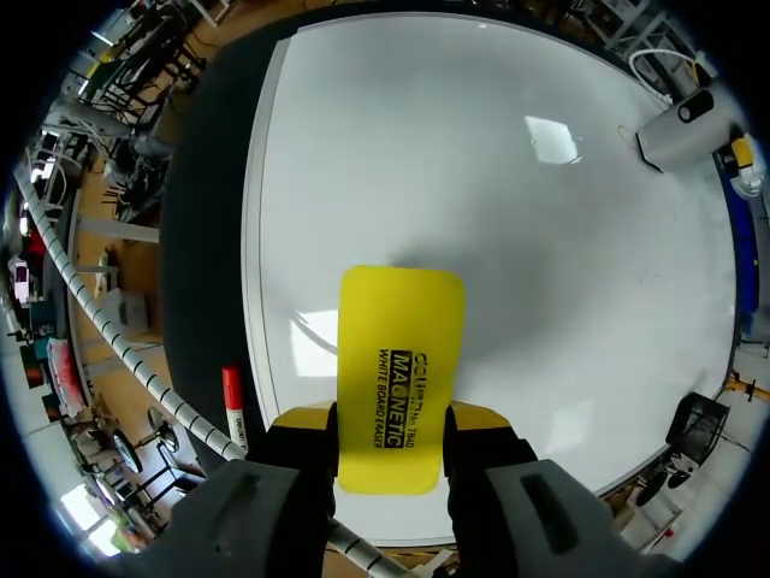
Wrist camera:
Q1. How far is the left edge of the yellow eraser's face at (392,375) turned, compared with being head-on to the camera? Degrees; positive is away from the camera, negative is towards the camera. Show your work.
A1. Normal (right, down, forward): (0.02, -0.02, -1.00)
Result: -3

